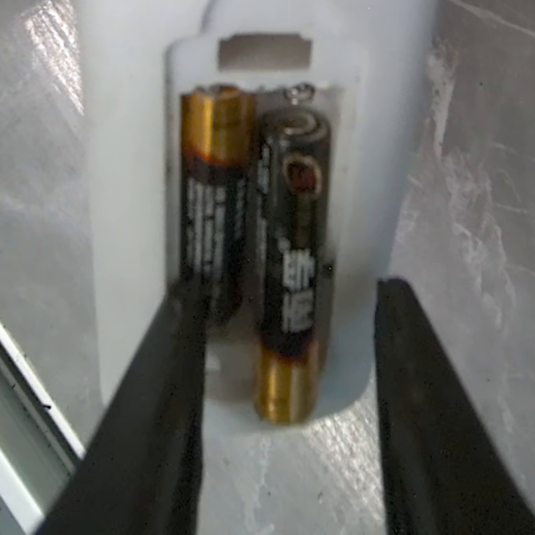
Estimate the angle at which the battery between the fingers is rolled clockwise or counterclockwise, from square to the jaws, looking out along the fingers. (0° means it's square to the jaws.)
2 deg clockwise
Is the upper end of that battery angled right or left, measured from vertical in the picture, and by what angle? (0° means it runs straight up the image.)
2 deg right
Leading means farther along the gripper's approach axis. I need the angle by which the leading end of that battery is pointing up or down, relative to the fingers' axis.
73 deg up
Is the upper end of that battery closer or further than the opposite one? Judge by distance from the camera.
closer
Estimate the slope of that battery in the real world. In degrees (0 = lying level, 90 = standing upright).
12 deg
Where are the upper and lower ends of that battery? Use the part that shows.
x=294, y=107 and x=284, y=424
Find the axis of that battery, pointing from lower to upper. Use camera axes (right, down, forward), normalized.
[0.02, -0.82, -0.57]
